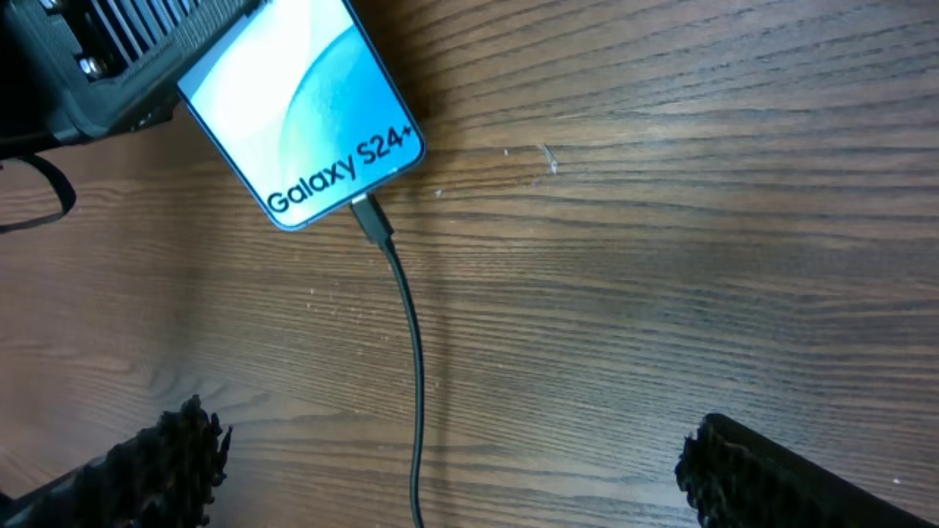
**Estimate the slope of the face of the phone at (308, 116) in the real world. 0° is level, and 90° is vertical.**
35°

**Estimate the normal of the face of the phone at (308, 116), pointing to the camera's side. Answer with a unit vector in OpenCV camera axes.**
(0.11, 0.42, -0.90)

